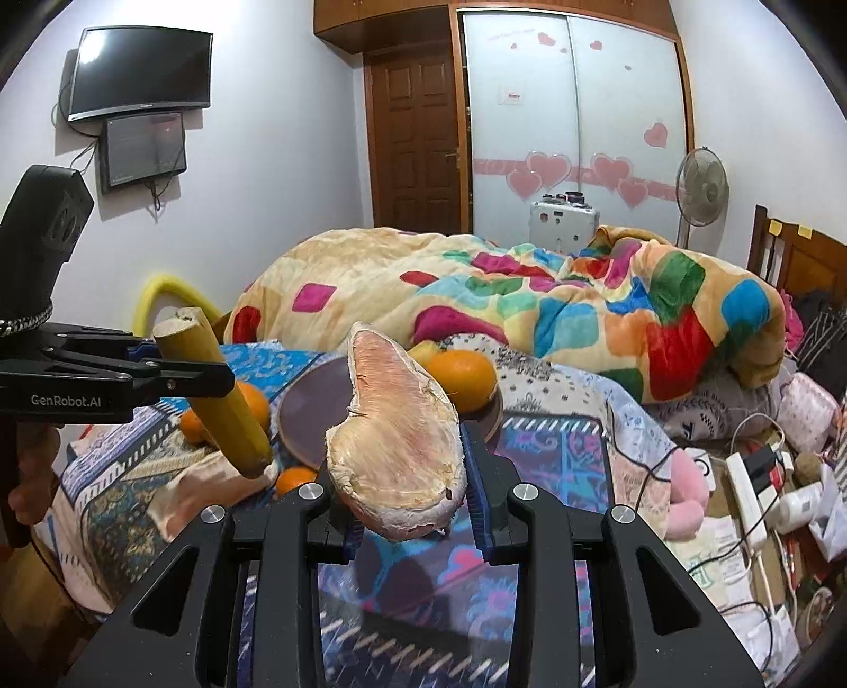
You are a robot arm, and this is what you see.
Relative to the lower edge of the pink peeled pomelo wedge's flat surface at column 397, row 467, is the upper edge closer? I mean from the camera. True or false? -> false
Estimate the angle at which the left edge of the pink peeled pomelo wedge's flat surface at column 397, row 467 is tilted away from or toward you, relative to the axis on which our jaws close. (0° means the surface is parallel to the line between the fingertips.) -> toward me by 18 degrees
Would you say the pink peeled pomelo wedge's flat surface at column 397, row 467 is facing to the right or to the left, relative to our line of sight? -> to the right
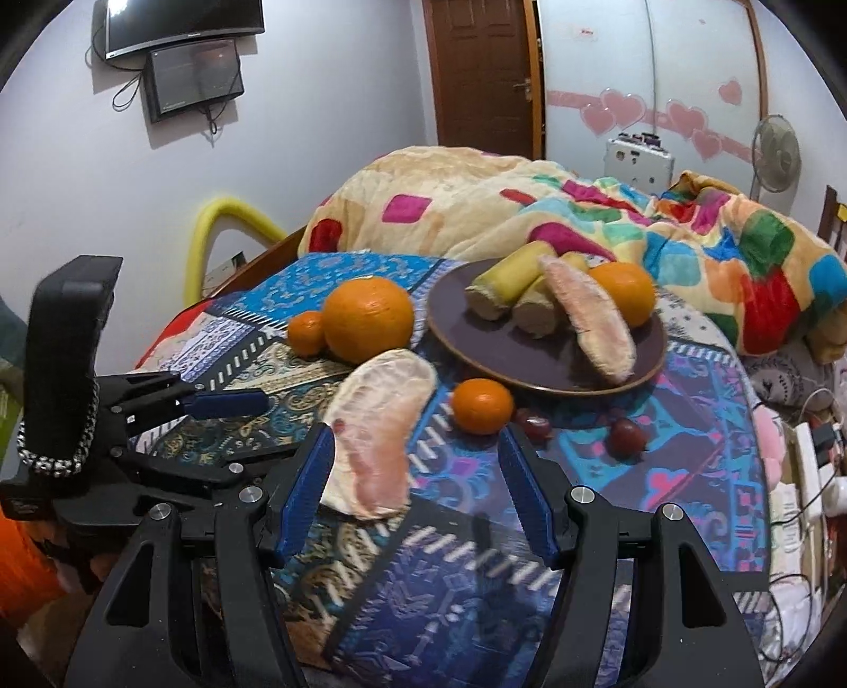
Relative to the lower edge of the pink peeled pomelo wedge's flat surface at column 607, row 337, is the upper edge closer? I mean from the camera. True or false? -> false
